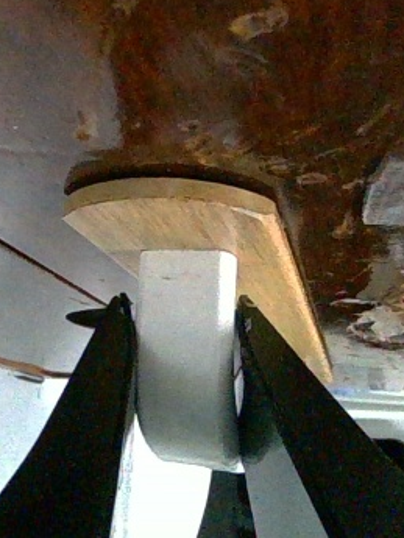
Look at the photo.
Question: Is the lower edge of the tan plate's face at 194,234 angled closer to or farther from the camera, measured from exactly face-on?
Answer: Farther from the camera.

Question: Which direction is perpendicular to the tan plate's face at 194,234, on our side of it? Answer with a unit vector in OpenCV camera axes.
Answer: (-0.04, 0.95, -0.30)

